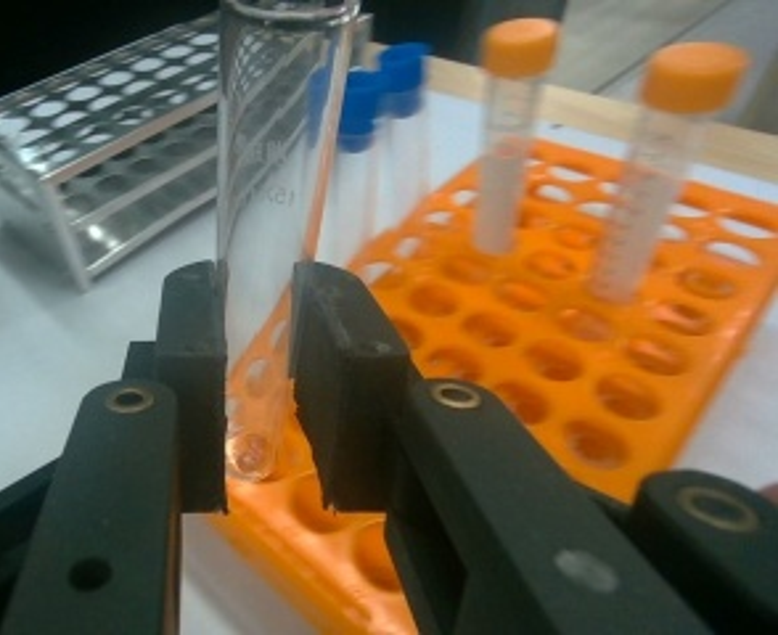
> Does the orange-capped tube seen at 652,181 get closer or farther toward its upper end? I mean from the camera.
Closer
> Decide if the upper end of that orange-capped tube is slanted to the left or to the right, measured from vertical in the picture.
Right
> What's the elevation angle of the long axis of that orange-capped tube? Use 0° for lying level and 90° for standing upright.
84°
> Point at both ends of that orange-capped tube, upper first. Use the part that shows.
704,43 and 608,301
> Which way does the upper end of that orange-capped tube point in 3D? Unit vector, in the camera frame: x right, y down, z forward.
[-0.01, -0.69, -0.73]
